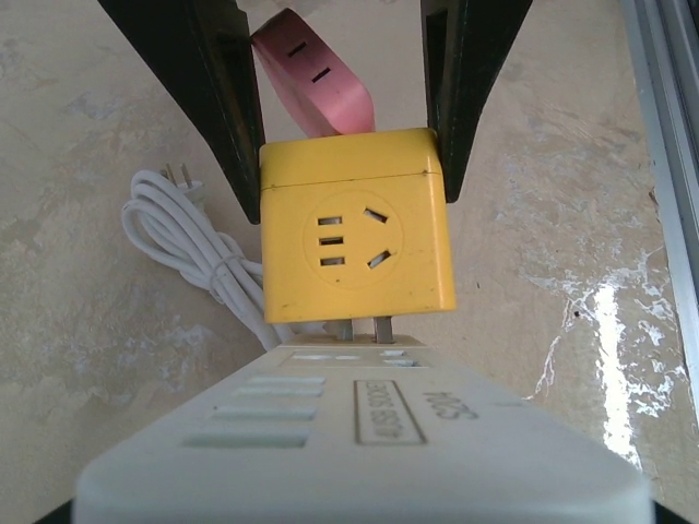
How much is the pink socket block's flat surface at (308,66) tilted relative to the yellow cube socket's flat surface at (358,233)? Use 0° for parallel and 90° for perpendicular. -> 2°.
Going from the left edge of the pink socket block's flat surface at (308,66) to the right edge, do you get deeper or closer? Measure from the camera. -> Closer.
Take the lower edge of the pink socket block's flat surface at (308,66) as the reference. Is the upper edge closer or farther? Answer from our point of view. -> Farther.
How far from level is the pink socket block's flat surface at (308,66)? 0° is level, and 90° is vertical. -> 21°.
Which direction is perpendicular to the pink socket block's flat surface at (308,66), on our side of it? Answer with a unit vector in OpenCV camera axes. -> x=-0.12, y=-0.15, z=-0.98
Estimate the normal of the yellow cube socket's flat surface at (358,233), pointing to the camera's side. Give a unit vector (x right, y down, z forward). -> x=-0.09, y=-0.14, z=-0.99
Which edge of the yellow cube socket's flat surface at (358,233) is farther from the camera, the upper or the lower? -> The upper edge.
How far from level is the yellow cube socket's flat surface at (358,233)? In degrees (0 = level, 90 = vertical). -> 22°.
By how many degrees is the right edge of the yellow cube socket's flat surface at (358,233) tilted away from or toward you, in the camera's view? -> 4° toward me.
